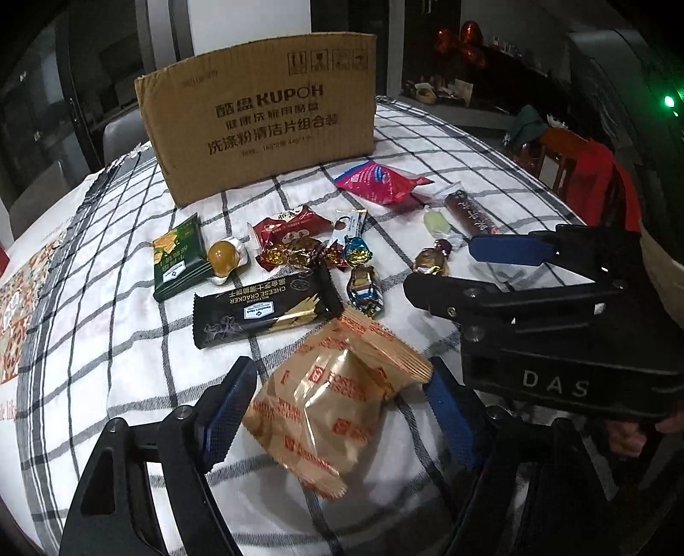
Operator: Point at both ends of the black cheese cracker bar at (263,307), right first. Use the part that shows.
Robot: (337,287) and (190,328)
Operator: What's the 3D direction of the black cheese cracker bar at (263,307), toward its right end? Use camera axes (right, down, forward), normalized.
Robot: [0.95, -0.26, 0.18]
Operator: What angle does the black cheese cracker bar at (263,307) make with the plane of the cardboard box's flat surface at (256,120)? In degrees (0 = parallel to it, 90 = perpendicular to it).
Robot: 6 degrees
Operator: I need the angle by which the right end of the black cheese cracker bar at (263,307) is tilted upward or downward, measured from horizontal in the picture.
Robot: 16 degrees up
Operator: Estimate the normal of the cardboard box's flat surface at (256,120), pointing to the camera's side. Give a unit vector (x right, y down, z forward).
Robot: [0.42, 0.71, -0.56]
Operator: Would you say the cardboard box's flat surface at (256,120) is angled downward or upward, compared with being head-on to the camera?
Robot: Down
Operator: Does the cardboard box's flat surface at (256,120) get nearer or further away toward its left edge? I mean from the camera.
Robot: Nearer
